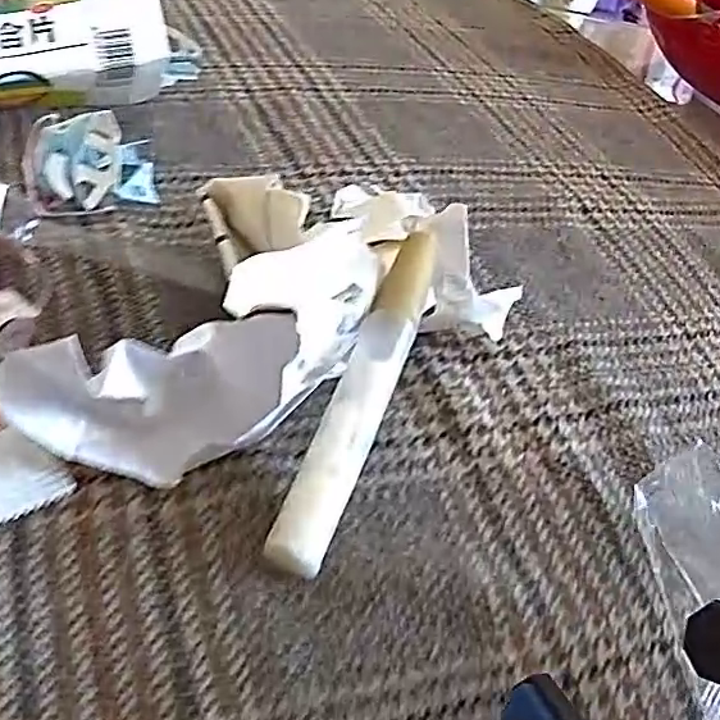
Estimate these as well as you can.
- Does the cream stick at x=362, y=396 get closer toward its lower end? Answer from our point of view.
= Yes.
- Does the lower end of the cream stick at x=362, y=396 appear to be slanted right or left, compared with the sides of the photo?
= Left.
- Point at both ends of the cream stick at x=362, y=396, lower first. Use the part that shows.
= x=288, y=574 and x=432, y=216
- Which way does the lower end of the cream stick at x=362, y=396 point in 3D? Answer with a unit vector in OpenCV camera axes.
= (-0.34, 0.81, -0.49)
